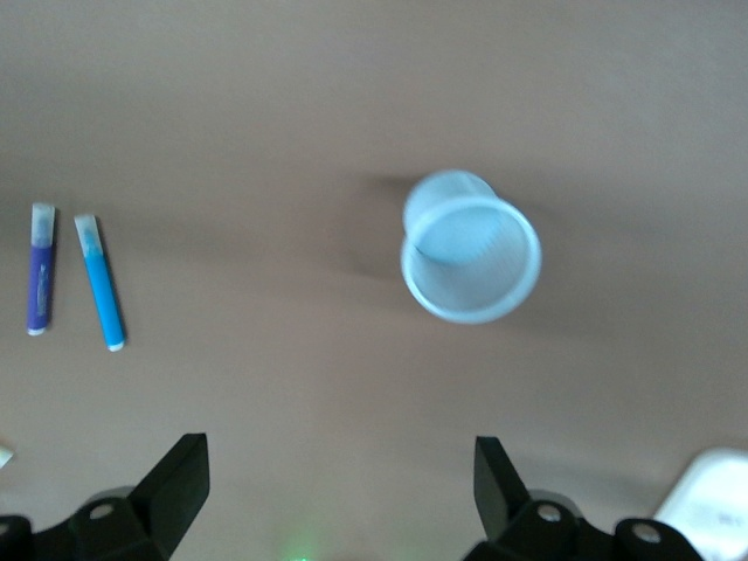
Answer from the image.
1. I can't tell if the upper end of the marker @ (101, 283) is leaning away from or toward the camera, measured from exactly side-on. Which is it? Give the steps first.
Ends: upper (84, 214); lower (117, 350)
Axis, lower to upper (right, down, forward): (0.02, -0.92, -0.40)
Result: toward the camera
